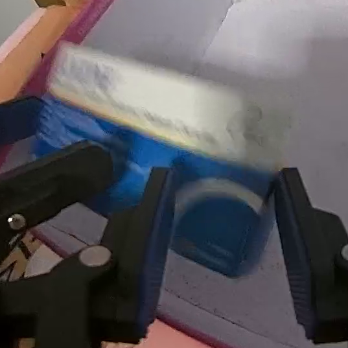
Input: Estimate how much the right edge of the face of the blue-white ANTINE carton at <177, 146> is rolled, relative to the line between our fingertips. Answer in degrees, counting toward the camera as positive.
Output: 30
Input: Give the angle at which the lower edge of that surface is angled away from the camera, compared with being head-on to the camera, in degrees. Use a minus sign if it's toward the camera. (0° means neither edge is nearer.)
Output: 4
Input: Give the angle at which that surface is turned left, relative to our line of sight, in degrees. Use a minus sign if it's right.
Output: 36
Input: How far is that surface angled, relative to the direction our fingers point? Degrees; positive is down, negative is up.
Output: -20
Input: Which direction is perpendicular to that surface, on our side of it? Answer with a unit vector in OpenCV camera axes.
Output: (-0.60, 0.12, -0.79)
